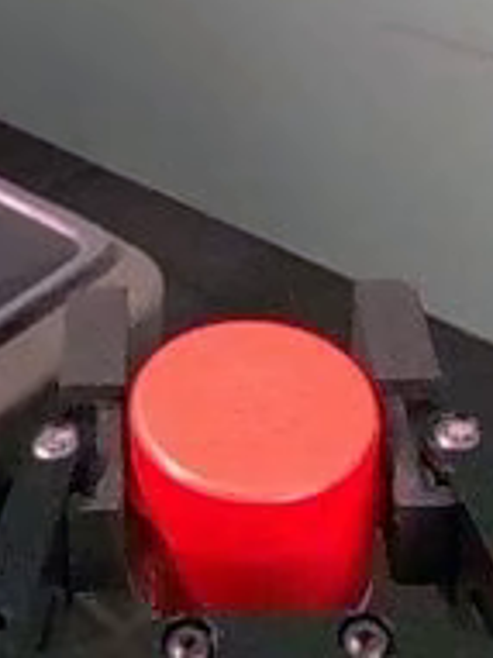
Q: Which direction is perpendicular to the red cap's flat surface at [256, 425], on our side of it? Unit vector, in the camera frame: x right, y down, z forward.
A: [0.01, -0.79, -0.61]
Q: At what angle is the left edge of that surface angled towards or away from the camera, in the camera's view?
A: 2 deg towards
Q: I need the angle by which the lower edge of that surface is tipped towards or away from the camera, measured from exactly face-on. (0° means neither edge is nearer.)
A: 49 deg towards
